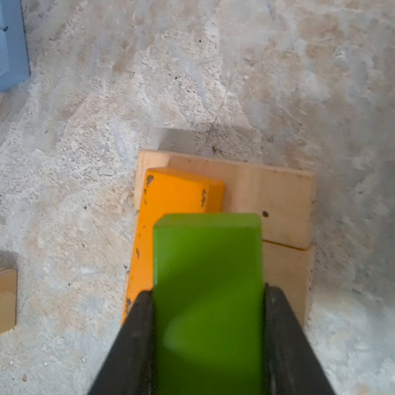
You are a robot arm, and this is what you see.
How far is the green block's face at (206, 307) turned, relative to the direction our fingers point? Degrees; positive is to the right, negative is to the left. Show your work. Normal (right, down, forward): [-0.10, 0.08, -0.99]
Fingers: [0.02, -0.64, 0.77]
Result: -5
